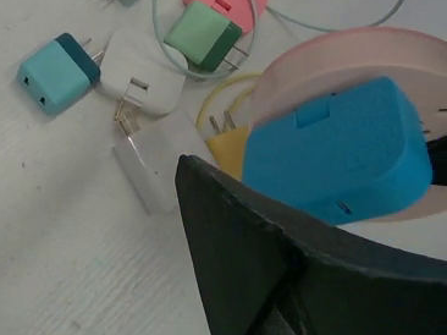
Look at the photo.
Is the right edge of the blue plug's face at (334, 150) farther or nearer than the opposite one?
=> Nearer.
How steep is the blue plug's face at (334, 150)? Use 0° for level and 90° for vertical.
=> 72 degrees.
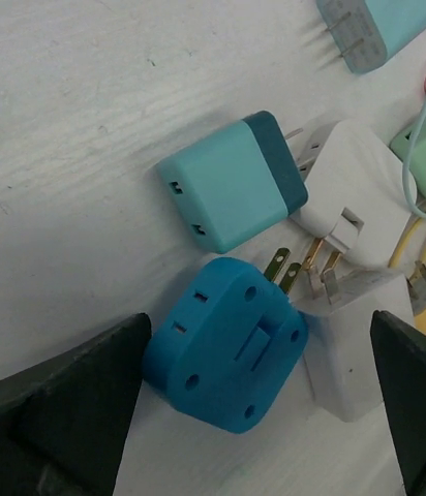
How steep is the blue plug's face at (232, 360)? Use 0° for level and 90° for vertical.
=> 15 degrees.
